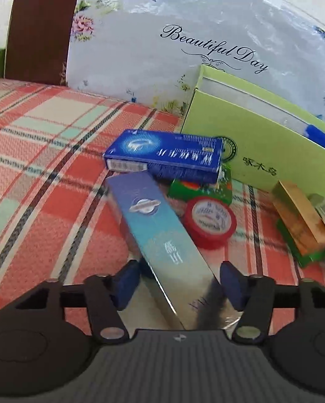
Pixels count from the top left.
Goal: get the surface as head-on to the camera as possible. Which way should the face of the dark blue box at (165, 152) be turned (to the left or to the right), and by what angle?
turn it 3 degrees right
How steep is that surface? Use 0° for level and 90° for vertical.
17 degrees
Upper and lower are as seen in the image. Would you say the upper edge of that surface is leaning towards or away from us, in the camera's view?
away
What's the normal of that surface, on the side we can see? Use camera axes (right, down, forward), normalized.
[-0.05, -0.69, -0.73]
